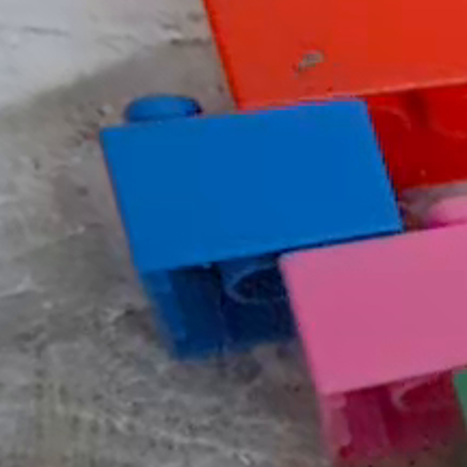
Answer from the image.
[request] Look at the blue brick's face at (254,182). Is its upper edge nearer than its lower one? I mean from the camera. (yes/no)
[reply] No.
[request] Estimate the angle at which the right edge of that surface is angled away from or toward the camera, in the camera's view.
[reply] Toward by 5°.
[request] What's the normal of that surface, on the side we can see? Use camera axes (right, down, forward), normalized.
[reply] [-0.09, -0.41, -0.91]
